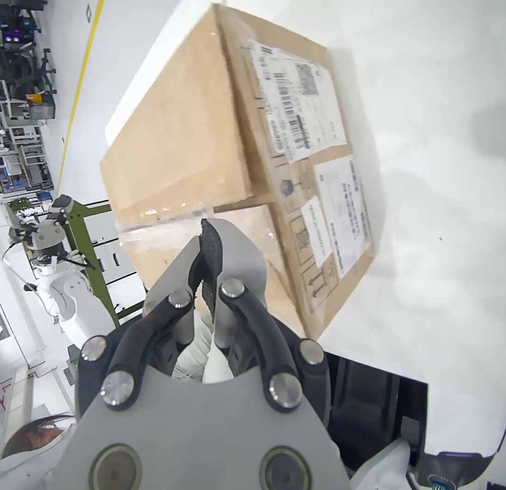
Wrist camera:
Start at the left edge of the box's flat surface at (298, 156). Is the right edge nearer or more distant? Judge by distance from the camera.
More distant

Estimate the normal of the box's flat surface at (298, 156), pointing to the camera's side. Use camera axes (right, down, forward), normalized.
[0.73, -0.02, -0.68]

